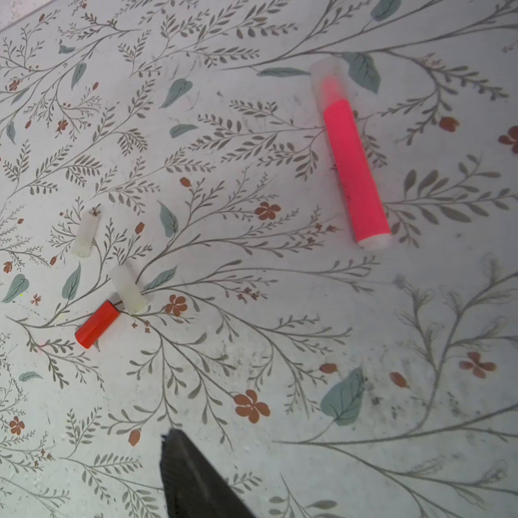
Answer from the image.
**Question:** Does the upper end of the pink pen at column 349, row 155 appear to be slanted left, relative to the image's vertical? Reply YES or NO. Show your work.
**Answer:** Ends: upper column 322, row 58; lower column 375, row 249
Result: YES

